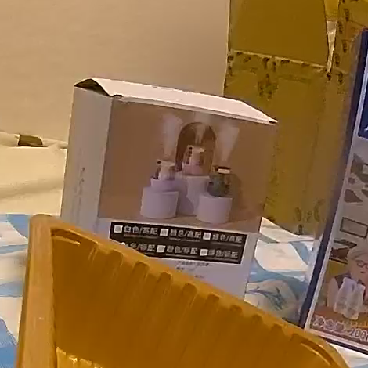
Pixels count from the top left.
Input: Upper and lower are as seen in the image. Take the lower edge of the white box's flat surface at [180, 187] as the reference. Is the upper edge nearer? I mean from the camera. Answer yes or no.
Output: Yes
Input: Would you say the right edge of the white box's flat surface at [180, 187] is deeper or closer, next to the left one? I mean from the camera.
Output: Deeper
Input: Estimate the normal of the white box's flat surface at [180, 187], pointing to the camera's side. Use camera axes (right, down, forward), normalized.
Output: x=0.33, y=0.21, z=-0.92
